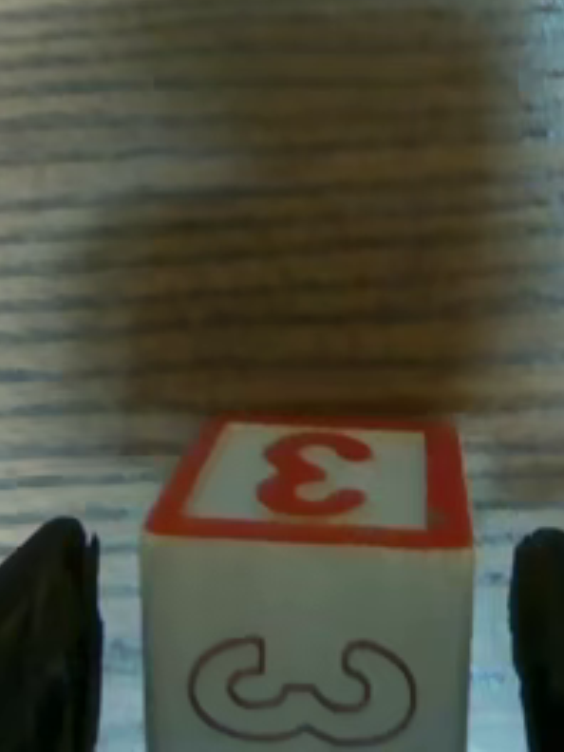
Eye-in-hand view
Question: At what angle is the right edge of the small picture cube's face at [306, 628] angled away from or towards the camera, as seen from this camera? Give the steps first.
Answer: Normal (right, down, forward): x=-0.06, y=0.26, z=-0.96
Result: Towards by 2°

